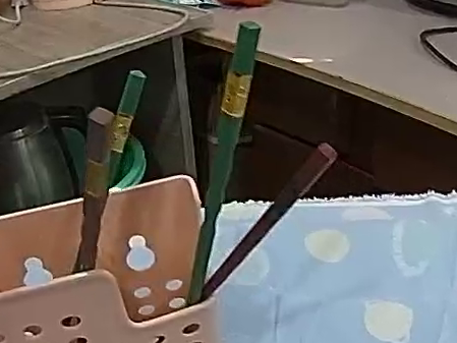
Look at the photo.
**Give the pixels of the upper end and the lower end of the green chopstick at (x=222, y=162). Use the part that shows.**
(x=250, y=21) and (x=193, y=303)

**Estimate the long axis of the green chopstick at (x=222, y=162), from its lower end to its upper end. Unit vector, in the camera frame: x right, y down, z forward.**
(0.18, -0.84, -0.51)

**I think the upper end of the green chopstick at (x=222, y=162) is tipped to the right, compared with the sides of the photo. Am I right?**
yep

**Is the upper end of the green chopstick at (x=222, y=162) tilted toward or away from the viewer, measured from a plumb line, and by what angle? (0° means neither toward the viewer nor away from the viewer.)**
1° toward the viewer

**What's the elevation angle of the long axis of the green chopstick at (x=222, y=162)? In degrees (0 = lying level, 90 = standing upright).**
74°

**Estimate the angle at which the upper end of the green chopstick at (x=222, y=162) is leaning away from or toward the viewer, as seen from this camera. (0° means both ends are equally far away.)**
32° toward the viewer

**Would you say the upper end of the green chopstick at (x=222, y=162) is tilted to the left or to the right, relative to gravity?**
to the right

